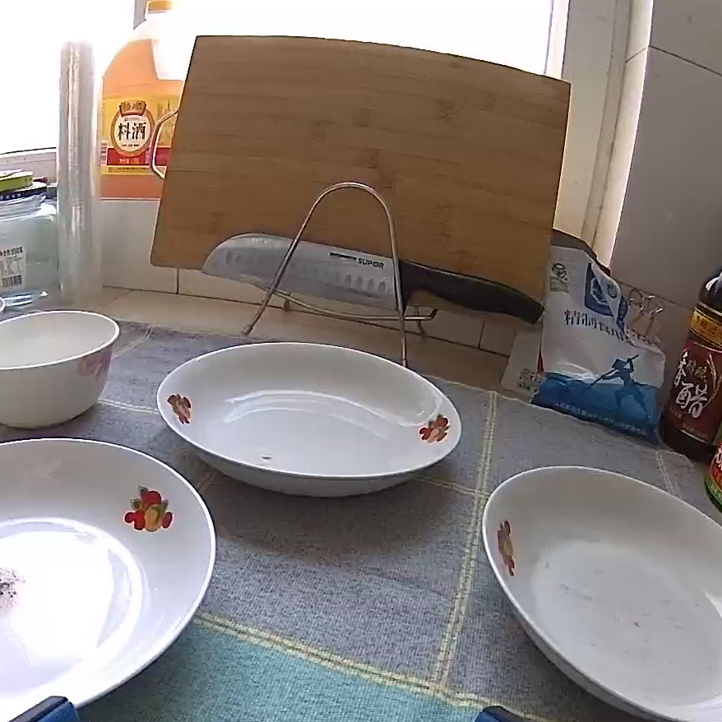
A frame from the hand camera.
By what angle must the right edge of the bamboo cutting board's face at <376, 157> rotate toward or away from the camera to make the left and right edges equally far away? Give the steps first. Normal (right, down, forward): [-0.10, 0.05, -0.99]
Result: turn it 4° away from the camera
